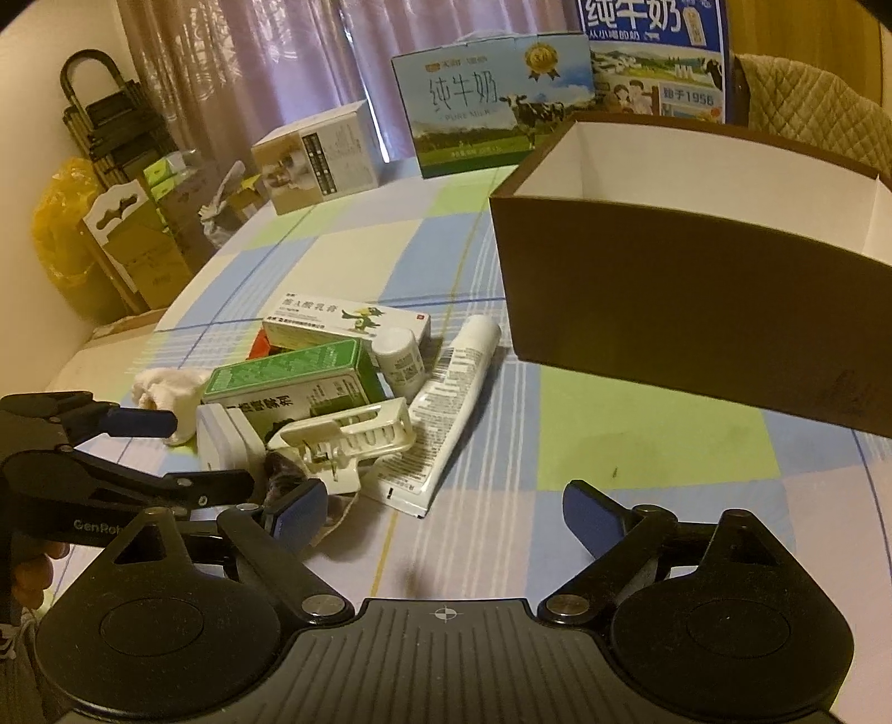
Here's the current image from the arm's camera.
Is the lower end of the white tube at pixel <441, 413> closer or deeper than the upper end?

Closer.

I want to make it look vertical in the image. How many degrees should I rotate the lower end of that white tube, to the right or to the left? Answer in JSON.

{"turn": "right", "degrees": 25}

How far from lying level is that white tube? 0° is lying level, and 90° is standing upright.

10°.

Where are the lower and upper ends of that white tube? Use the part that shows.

<396, 511> and <486, 315>

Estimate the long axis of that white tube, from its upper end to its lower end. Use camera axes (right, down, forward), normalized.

(-0.38, 0.80, -0.47)

